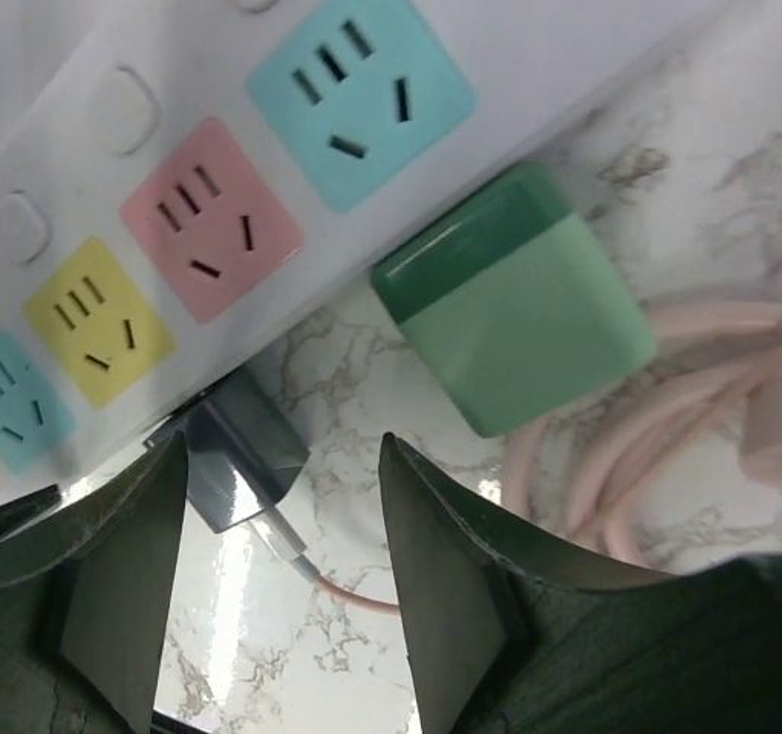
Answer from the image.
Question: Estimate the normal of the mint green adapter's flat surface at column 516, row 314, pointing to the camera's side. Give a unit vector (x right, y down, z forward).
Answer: (-0.20, 0.35, -0.92)

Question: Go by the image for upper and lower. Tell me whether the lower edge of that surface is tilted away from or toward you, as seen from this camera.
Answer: away

